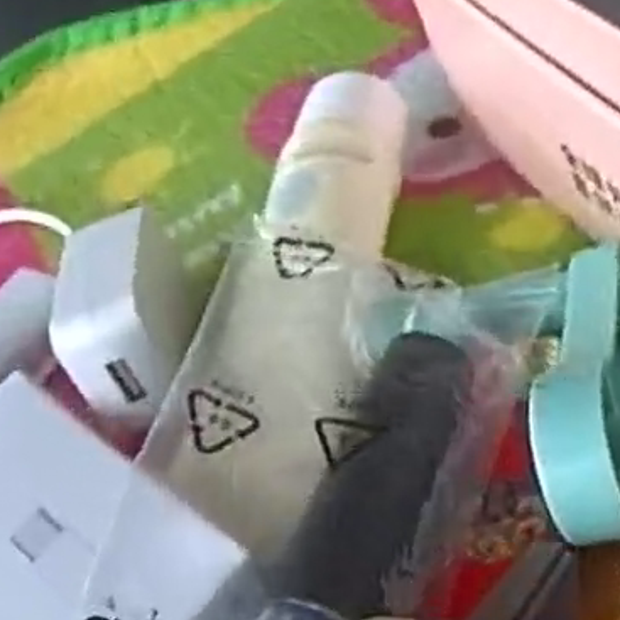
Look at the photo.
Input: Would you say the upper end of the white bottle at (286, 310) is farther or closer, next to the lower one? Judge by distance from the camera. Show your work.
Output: Ends: upper (376, 78); lower (207, 546)
Axis, lower to upper (right, down, forward): (0.21, -0.61, 0.77)
Result: farther
